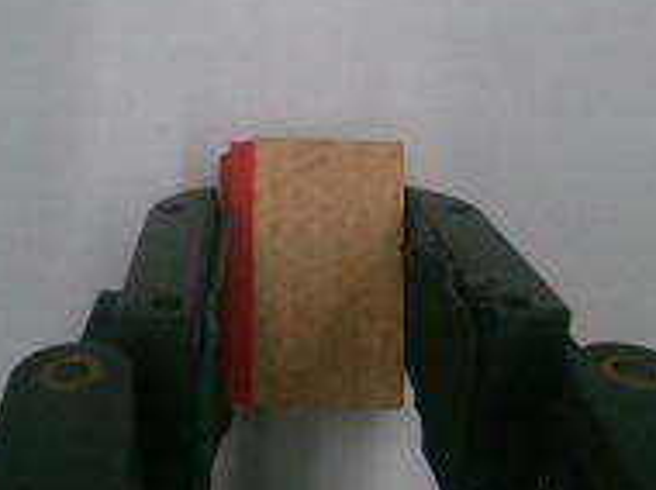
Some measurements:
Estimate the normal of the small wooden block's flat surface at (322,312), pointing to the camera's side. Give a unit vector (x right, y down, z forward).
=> x=0.16, y=0.18, z=-0.97
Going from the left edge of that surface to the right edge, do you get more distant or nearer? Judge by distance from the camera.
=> more distant
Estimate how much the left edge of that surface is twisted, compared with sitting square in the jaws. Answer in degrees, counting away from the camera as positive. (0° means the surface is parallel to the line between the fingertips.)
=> -3
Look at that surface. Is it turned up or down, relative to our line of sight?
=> down
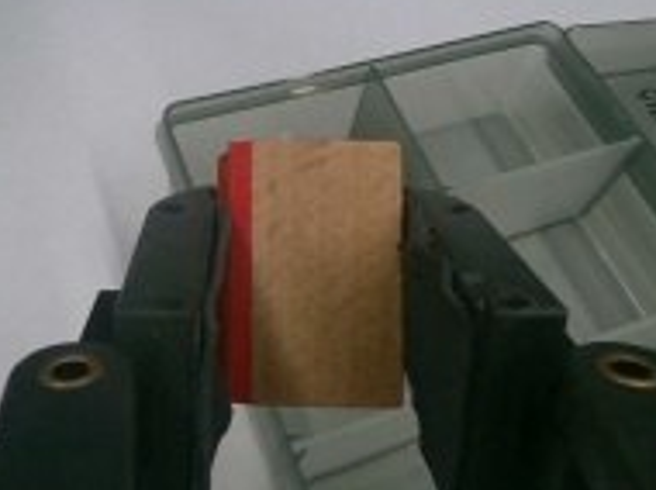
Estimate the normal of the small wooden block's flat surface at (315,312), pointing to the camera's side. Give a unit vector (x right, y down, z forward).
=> x=0.06, y=0.08, z=-1.00
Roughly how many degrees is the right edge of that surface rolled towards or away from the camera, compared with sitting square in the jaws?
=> towards by 3 degrees
